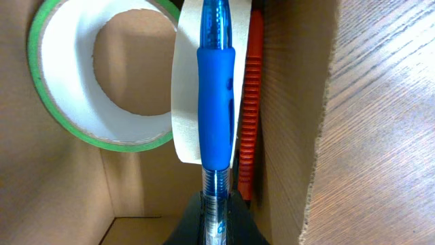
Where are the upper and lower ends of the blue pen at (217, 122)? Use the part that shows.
(217, 0) and (217, 244)
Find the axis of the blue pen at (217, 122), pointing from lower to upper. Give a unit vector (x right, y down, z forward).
x=0.00, y=-0.96, z=-0.28
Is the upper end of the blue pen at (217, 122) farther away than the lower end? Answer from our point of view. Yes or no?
no
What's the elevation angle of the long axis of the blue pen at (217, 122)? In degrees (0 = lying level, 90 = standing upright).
2 degrees
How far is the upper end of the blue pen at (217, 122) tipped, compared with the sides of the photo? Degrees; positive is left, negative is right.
0
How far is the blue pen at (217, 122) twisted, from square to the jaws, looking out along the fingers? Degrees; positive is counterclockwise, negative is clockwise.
0
